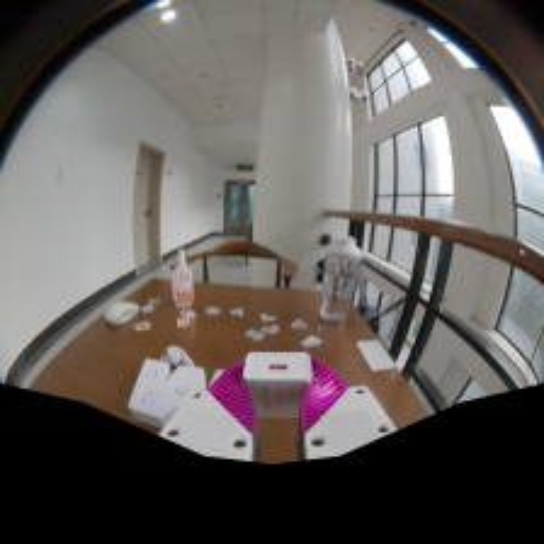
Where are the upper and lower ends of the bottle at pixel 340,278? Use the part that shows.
345,236 and 332,320
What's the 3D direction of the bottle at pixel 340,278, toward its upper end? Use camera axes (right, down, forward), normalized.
(0.06, -0.96, -0.26)
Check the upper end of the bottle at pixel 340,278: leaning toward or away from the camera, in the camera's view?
toward
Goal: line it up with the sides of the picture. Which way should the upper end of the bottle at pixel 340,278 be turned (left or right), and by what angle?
turn it 9 degrees left
